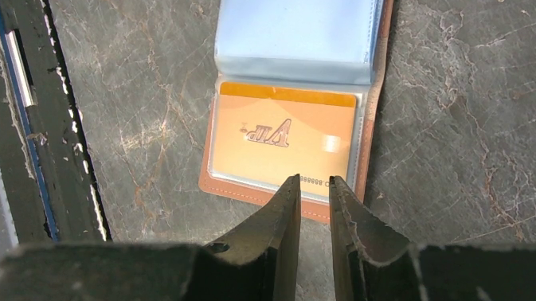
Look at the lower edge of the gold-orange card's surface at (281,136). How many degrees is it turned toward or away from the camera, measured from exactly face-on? 3° away
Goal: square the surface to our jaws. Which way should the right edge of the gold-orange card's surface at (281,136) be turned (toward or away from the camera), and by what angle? turn it 24° away from the camera
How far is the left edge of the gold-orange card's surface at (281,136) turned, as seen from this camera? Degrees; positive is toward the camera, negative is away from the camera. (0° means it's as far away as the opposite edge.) -30
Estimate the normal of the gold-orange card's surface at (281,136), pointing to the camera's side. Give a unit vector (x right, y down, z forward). x=-0.53, y=0.08, z=-0.84
